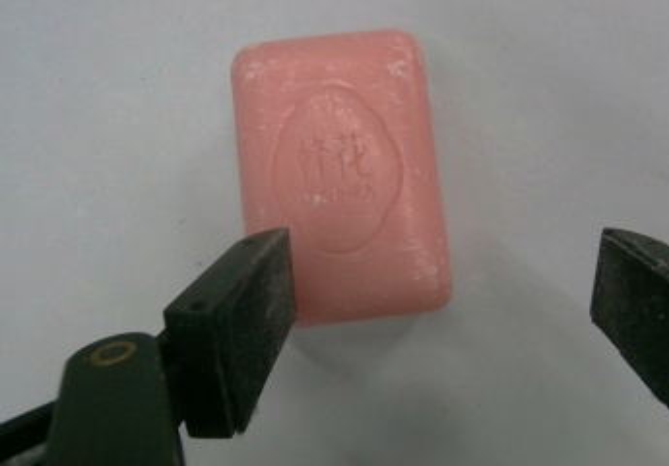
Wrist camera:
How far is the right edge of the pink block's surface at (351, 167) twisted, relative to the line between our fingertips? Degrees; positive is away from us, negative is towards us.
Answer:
1
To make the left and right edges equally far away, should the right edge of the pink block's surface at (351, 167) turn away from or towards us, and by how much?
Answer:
turn it 6 deg away from us
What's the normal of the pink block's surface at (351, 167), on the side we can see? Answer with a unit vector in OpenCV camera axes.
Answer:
x=-0.15, y=-0.05, z=-0.99
